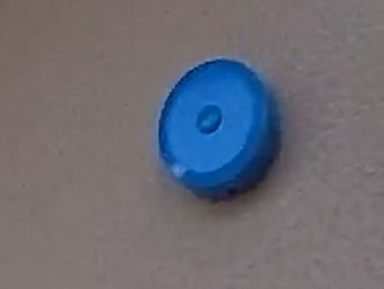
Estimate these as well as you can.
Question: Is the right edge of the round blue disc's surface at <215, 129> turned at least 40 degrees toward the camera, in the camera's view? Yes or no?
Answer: No.

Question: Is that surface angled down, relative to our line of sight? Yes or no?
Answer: No.

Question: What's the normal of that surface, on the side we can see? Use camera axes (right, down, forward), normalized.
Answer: [-0.49, -0.36, -0.79]

